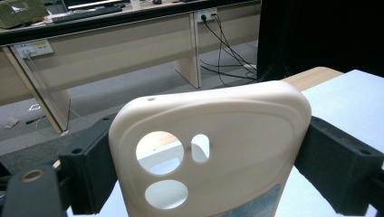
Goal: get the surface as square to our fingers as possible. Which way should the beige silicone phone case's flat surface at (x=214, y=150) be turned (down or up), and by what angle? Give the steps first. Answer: Normal (right, down, forward): [0.13, 0.39, -0.91]
Fingers: [0.00, -0.30, 0.95]
Result: turn it up by 6 degrees
